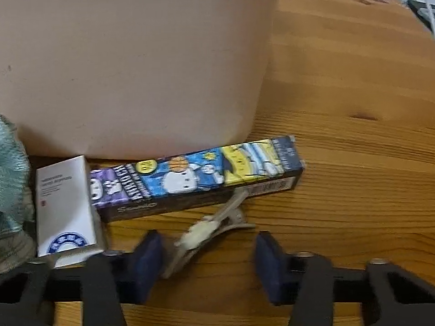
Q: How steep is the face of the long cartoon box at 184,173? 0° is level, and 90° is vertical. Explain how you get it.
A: Normal (right, down, forward): x=0.04, y=-0.60, z=-0.80
Up: x=0.04, y=-0.65, z=-0.76
Result: 3°
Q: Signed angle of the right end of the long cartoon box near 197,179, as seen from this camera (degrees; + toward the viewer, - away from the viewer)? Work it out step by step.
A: Ends: right 303,157; left 92,199
Axis, left to right (right, down, forward): x=0.97, y=-0.19, z=0.18
Result: -7
